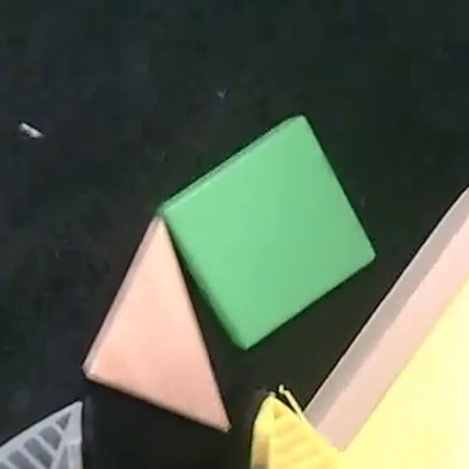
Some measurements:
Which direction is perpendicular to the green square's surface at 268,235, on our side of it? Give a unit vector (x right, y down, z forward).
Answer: [0.31, 0.03, -0.95]
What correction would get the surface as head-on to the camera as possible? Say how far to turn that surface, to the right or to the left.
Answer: turn it to the left by 21 degrees
